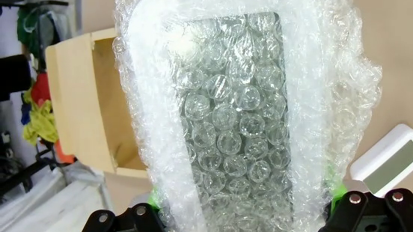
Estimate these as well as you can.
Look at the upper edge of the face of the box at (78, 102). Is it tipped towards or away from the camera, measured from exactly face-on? Towards
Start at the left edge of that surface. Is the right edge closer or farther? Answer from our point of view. Closer
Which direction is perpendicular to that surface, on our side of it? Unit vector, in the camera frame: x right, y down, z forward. (-0.57, 0.25, -0.78)
